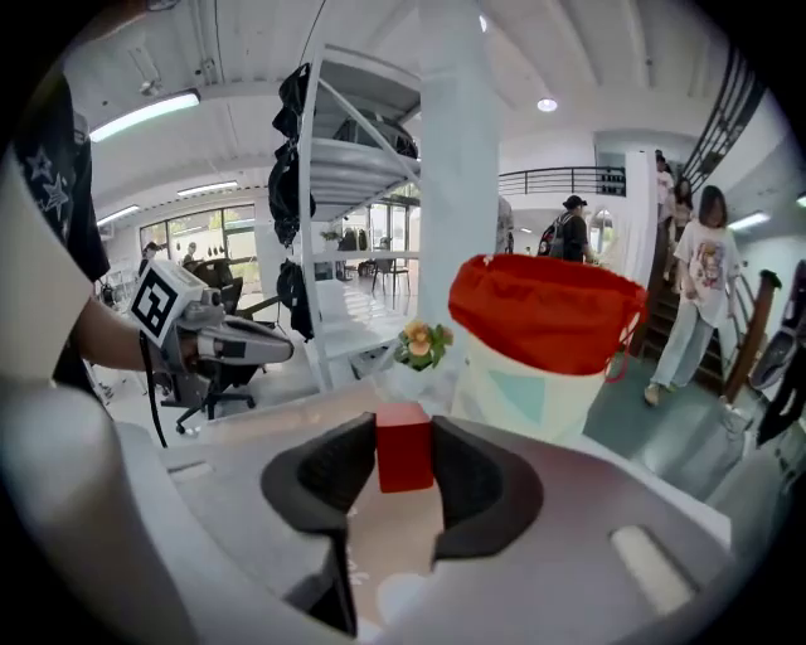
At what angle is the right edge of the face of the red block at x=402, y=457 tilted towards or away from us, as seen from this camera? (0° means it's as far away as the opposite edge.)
6° away

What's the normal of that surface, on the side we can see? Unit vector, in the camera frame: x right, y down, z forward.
[0.09, -0.17, -0.98]

